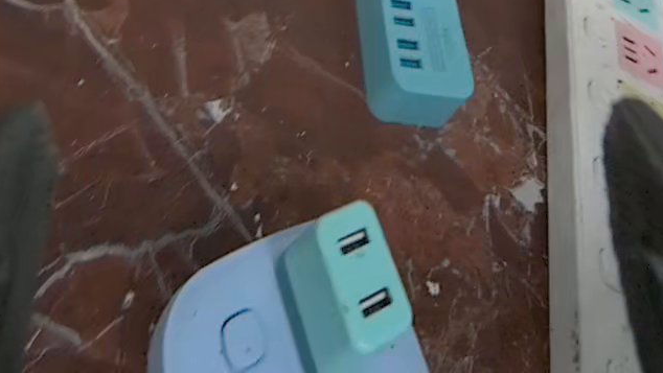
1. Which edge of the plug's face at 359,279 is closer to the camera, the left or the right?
left
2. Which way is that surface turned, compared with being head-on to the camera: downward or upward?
up
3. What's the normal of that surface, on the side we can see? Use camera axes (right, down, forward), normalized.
(0.38, -0.32, -0.87)
